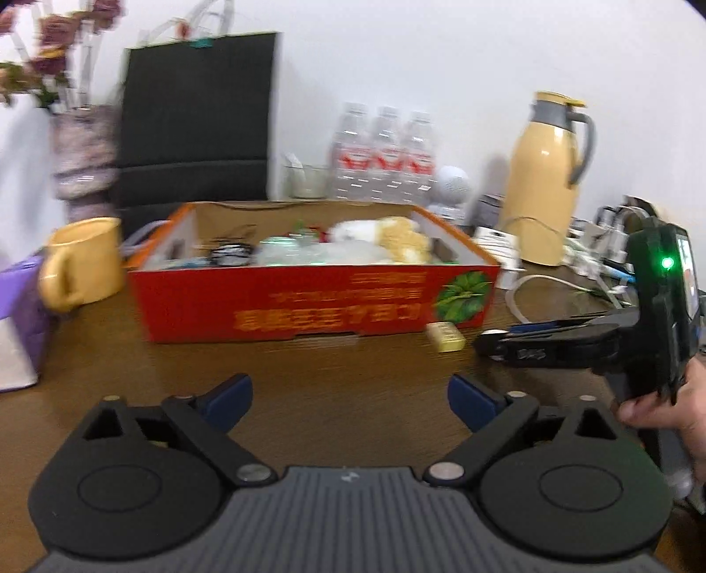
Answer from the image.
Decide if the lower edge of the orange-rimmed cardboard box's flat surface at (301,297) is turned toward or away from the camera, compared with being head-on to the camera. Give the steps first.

Normal (right, down, forward): (0.22, 0.49, -0.84)
Result: away

